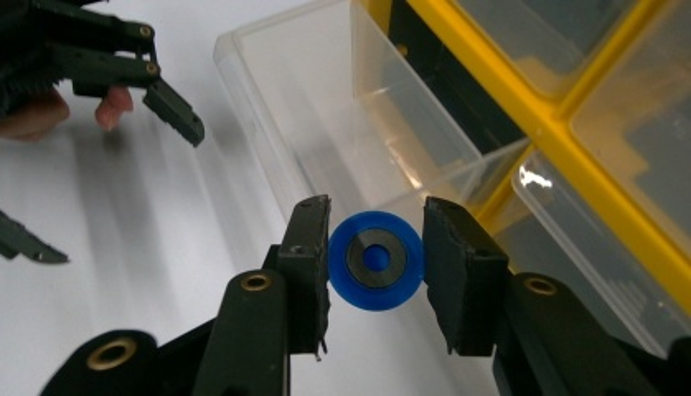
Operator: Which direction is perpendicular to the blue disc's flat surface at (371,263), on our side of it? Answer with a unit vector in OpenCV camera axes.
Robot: x=0.00, y=-0.10, z=-1.00
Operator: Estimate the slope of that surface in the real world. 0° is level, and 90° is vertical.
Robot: 21 degrees.
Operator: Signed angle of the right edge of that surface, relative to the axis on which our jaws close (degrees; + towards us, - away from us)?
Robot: 1
